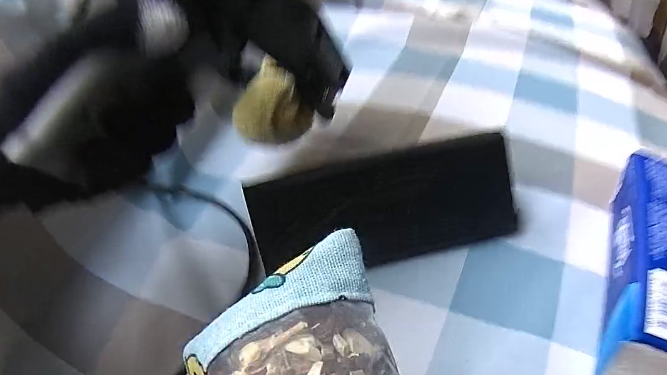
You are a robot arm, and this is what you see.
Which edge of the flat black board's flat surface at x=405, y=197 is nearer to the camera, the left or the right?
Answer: left
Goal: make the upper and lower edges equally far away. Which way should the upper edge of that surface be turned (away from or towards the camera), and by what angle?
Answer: turn it away from the camera by 5°
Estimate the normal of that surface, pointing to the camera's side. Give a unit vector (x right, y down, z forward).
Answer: x=0.15, y=0.06, z=-0.99
